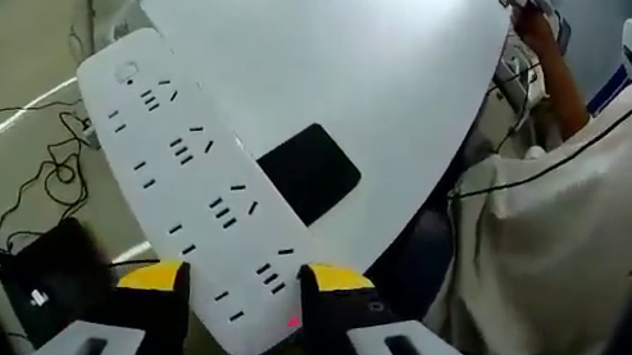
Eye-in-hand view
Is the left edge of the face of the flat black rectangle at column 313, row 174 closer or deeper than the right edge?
Closer.
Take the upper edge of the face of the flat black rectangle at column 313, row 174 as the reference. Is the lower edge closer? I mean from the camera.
Yes.
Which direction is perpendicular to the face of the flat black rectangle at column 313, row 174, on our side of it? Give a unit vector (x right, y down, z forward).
x=0.33, y=-0.35, z=-0.88
